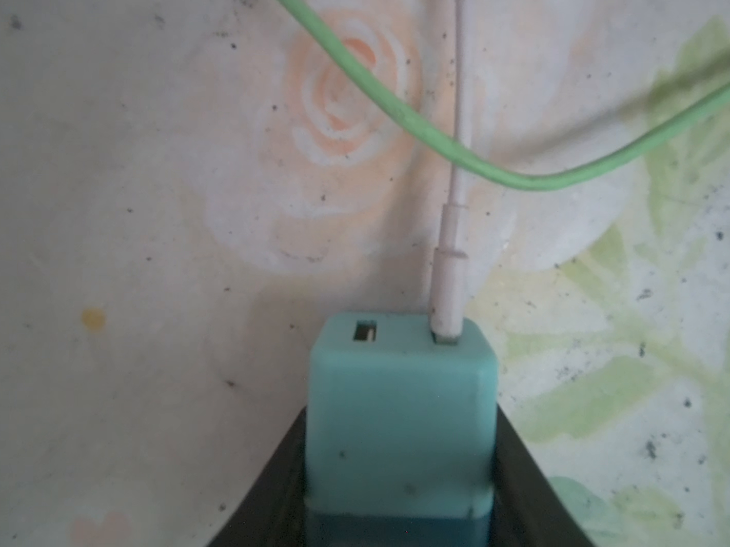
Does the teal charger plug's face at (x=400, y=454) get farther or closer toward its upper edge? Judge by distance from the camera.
closer
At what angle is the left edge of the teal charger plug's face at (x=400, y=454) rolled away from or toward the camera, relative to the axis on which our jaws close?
0°
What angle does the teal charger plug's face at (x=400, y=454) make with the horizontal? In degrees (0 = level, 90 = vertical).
4°
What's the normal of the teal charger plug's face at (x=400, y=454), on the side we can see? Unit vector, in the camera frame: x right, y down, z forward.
[-0.08, 0.19, -0.98]
